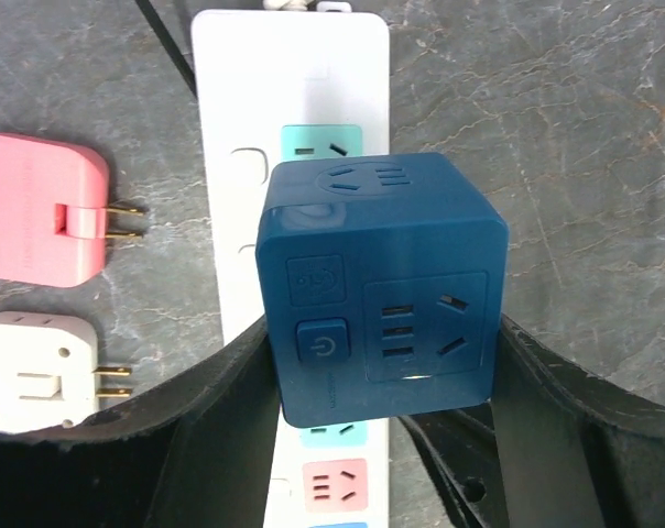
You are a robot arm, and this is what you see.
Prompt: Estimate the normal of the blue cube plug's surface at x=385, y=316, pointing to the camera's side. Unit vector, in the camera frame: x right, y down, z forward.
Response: (0.04, 0.39, -0.92)

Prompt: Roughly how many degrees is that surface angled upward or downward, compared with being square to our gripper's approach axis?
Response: upward by 27 degrees

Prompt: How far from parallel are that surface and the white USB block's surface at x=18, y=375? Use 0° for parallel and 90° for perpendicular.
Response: 6 degrees

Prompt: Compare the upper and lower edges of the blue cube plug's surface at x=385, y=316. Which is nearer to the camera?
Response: the upper edge

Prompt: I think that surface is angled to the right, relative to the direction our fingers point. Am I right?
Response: yep

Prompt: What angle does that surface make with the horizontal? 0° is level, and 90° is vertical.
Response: 7 degrees

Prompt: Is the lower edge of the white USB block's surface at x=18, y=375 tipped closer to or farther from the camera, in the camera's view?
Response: farther from the camera

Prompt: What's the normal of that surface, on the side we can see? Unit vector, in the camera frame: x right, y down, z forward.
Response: (0.02, 0.29, -0.96)

